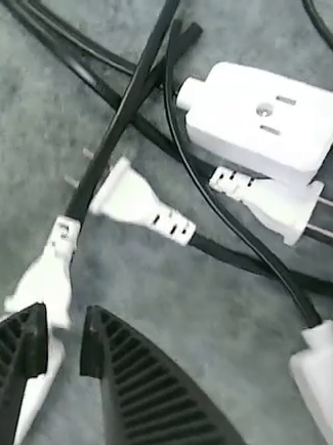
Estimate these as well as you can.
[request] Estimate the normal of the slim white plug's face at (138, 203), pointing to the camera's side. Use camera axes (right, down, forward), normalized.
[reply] x=0.13, y=-0.05, z=-0.99
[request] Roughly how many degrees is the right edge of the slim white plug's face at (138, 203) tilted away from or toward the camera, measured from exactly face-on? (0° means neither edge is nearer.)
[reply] 4 degrees away from the camera.
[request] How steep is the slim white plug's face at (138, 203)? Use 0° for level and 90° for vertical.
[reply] 5 degrees.
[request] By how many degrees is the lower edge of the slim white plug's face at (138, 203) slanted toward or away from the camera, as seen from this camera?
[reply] 5 degrees toward the camera.
